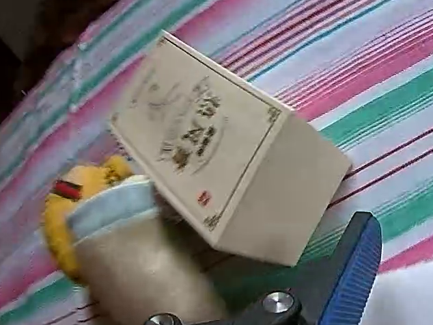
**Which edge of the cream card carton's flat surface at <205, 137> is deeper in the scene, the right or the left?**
Left

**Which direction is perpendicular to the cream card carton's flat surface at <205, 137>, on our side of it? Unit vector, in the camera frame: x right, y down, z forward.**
[-0.63, -0.29, -0.72]

